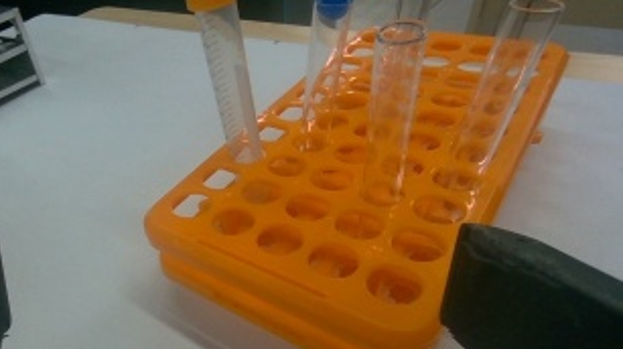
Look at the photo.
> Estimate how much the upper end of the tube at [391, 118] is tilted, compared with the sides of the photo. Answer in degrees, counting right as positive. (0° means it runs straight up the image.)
8
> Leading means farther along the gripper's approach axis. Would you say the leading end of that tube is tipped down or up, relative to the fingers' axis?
Down
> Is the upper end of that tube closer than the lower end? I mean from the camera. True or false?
True
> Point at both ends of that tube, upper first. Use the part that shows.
[404, 20] and [379, 205]
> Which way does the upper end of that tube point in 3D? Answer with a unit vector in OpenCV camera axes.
x=-0.03, y=-0.76, z=-0.65
